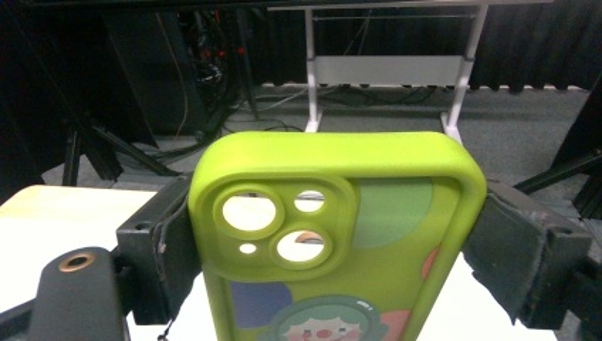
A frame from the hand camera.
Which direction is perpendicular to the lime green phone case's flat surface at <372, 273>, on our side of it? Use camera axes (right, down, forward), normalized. [0.07, 0.50, -0.86]
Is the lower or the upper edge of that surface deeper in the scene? Lower
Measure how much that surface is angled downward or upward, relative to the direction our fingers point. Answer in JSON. {"direction": "down", "degrees": 12}
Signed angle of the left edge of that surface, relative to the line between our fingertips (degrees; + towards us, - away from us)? 4
